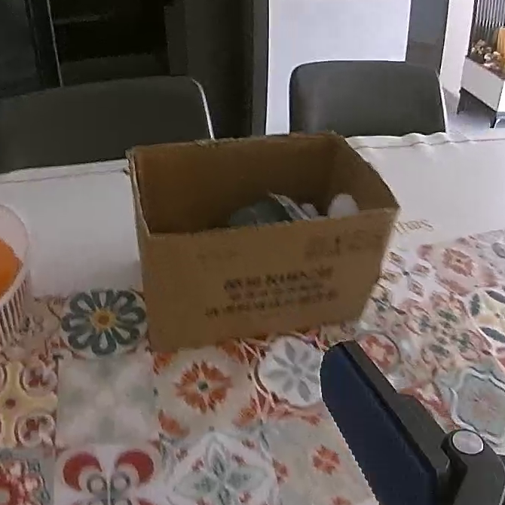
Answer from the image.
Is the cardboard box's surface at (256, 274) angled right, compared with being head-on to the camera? Yes
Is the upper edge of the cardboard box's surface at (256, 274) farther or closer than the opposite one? Closer
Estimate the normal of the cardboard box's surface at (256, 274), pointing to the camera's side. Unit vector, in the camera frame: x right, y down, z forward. x=0.25, y=0.67, z=-0.70
